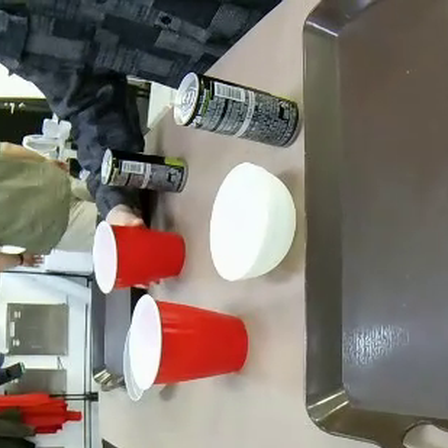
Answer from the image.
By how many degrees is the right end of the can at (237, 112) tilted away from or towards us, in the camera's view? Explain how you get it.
Ends: right (298, 127); left (175, 100)
Axis, left to right (right, down, forward): [0.91, 0.12, 0.39]
Result: away by 22 deg
